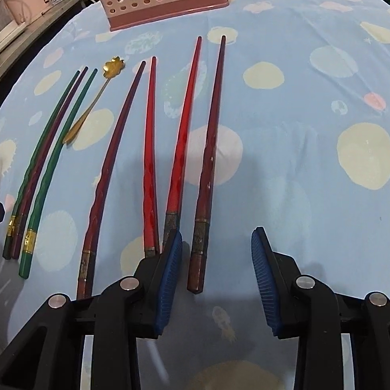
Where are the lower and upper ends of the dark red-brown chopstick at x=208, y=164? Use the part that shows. x=195, y=293 and x=224, y=35
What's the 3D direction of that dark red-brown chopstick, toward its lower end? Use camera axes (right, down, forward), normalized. [-0.12, 0.90, -0.41]
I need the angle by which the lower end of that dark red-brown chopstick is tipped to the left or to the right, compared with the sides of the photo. 6° to the left
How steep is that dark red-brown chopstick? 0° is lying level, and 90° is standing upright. 0°
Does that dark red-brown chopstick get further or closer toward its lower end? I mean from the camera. closer
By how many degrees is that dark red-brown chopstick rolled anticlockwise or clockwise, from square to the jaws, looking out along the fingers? 6° clockwise
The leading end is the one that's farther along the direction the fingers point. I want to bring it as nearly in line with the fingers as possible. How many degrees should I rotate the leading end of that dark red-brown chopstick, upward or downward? turn it 46° downward
